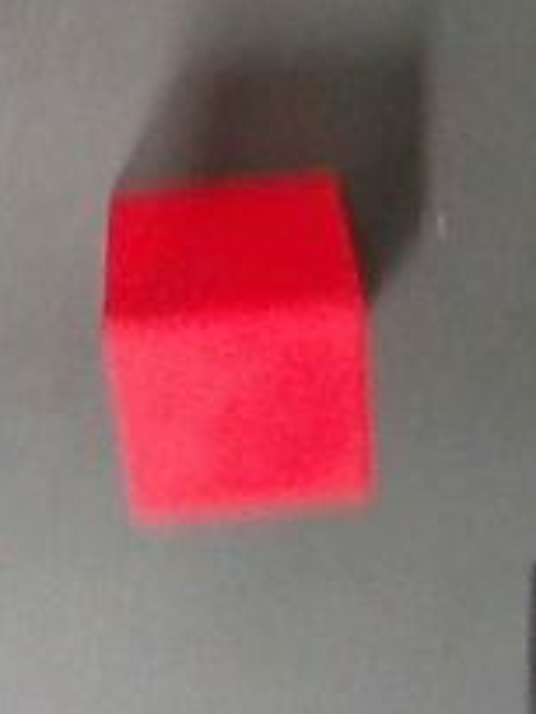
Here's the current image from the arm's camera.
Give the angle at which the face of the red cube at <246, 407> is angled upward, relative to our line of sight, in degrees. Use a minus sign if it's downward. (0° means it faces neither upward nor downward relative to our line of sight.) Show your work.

Normal (right, down, forward): (0.07, 0.57, -0.82)
Result: -37

